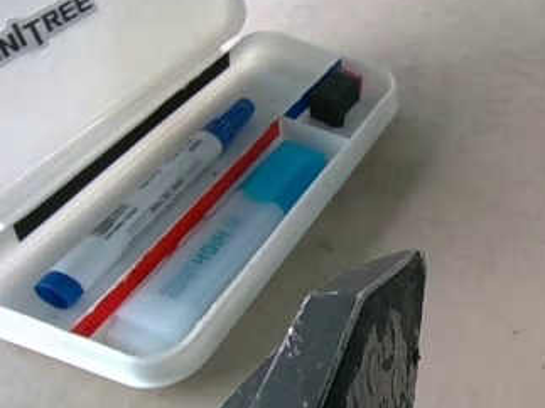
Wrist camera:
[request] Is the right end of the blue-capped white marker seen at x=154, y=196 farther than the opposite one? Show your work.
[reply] Ends: right x=250, y=101; left x=47, y=302
Axis, left to right (right, down, forward): (0.50, -0.65, 0.56)
Result: Yes
